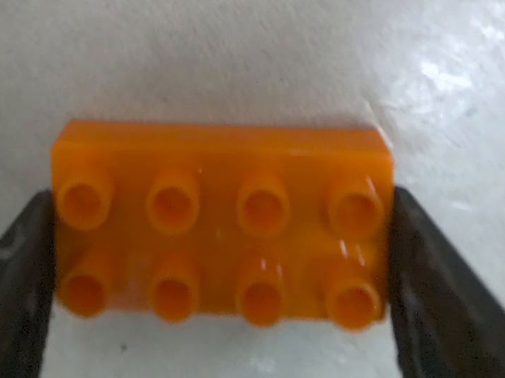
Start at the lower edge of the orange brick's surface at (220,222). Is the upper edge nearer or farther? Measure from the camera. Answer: nearer
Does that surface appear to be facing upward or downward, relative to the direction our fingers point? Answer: upward
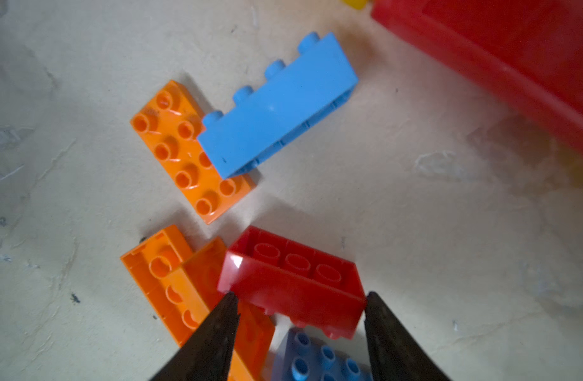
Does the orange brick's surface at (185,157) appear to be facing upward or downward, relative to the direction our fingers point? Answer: upward
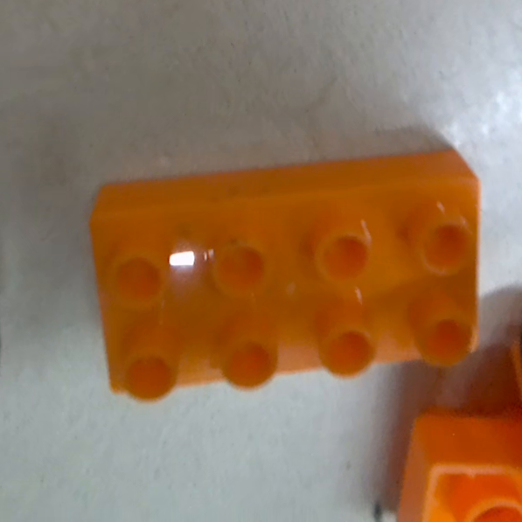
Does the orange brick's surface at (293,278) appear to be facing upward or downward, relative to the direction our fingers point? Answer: upward
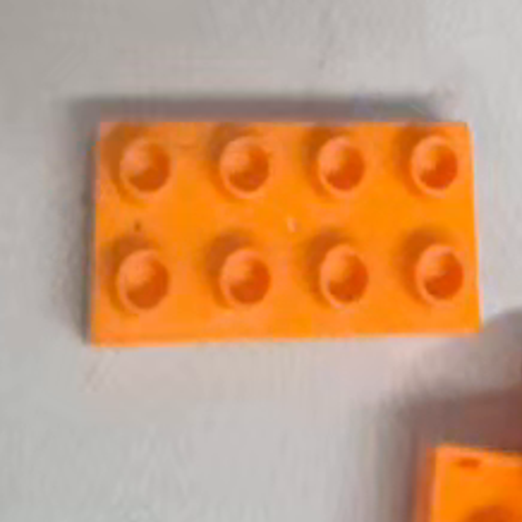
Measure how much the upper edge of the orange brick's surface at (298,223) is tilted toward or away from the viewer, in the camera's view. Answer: 7 degrees away from the viewer
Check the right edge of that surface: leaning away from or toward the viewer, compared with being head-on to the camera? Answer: away from the viewer
